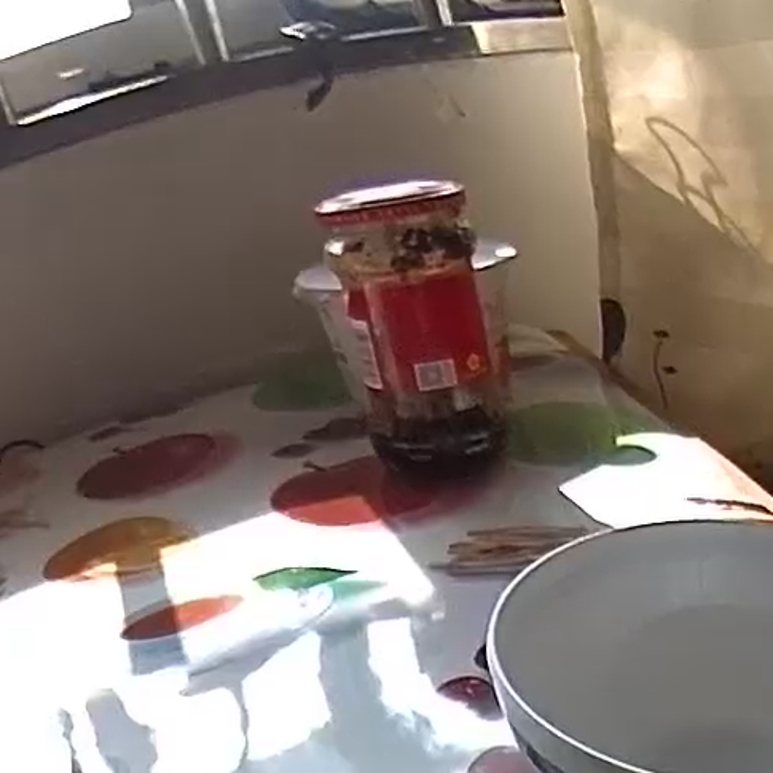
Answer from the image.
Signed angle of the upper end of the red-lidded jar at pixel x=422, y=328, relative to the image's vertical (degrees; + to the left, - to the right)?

12

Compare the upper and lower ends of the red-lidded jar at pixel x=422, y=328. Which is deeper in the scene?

the lower end

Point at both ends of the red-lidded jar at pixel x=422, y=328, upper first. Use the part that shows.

x=388, y=183 and x=452, y=475

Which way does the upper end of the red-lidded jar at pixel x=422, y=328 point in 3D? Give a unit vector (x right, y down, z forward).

x=-0.19, y=-0.94, z=-0.28

